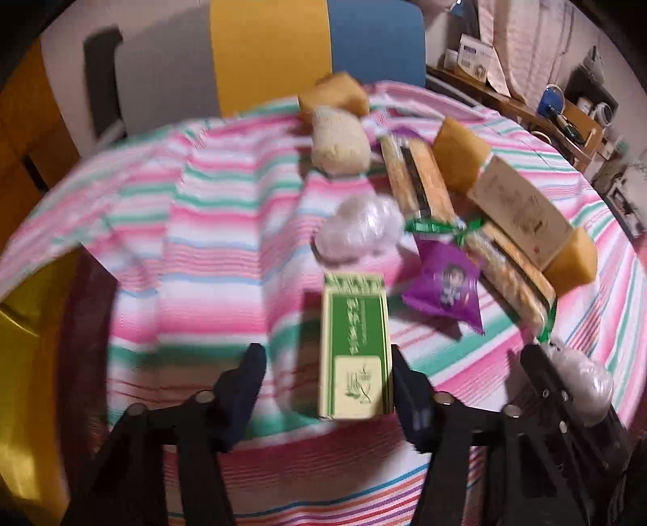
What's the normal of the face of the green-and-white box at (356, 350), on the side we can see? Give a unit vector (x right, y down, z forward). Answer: x=-0.02, y=-0.56, z=-0.83
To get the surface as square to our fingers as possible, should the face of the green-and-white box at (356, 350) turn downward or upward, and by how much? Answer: Turn it down by 45°.
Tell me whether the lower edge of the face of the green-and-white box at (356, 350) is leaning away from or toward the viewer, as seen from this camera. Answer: Toward.
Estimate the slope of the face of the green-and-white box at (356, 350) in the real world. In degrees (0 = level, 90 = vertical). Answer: 3°.
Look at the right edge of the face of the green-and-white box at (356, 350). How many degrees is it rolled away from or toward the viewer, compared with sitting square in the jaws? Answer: Toward by 2°.
